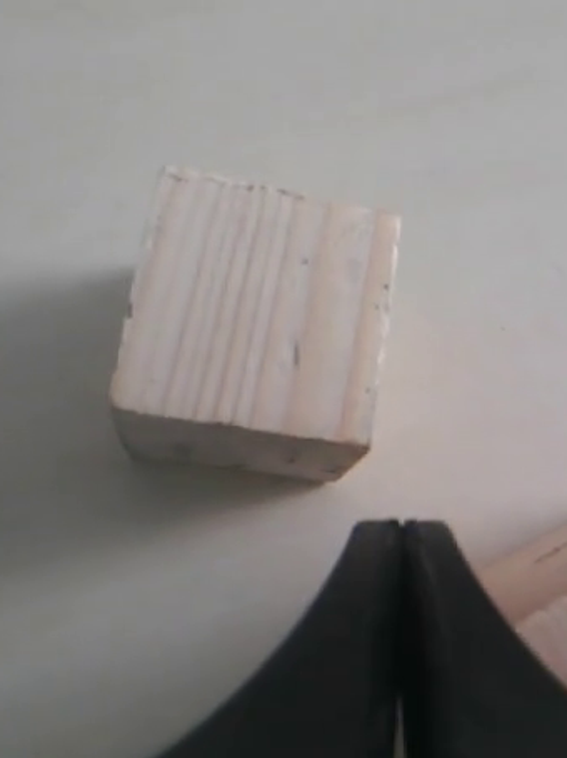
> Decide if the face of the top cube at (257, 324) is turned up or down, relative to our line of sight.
Up.
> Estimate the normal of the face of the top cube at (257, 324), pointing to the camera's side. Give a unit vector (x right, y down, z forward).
(0.09, -0.27, -0.96)
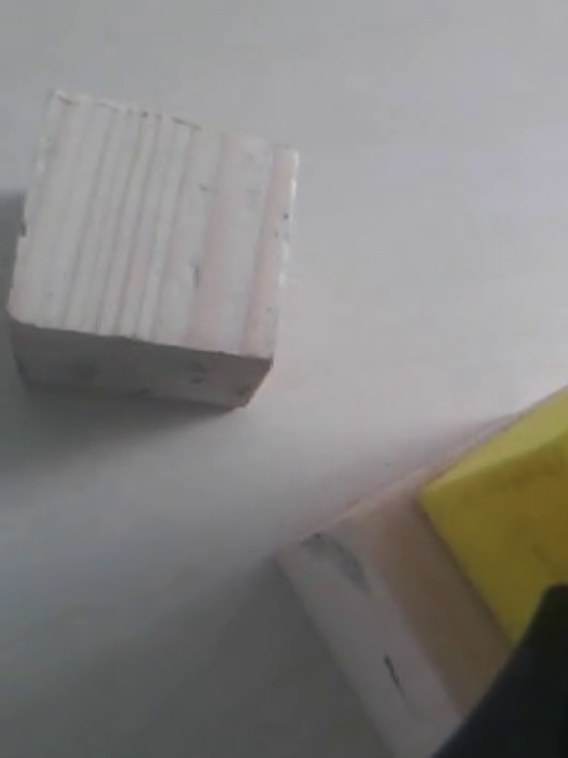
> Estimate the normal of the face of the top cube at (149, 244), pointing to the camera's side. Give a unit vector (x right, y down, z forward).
(0.16, -0.25, -0.95)
